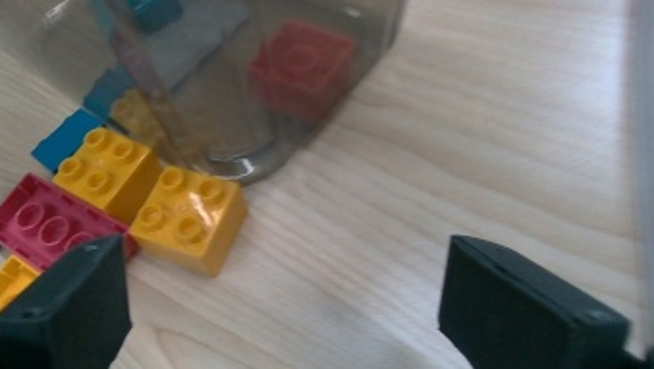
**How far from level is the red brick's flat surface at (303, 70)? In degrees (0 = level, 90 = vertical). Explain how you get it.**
Normal (right, down, forward): (0.79, 0.54, -0.29)
Up: (-0.05, -0.55, -0.83)
Result: 85°

